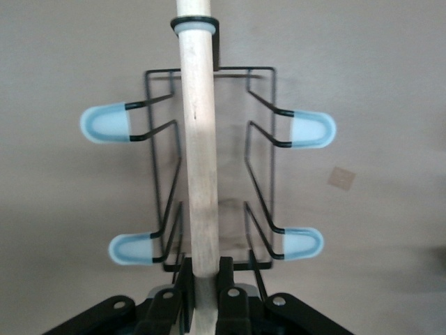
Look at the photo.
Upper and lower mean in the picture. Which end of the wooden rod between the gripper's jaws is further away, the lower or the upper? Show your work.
Ends: lower x=207, y=334; upper x=197, y=29
Axis, upper to lower (right, down, forward): (0.02, 0.99, 0.16)
Result: Lower
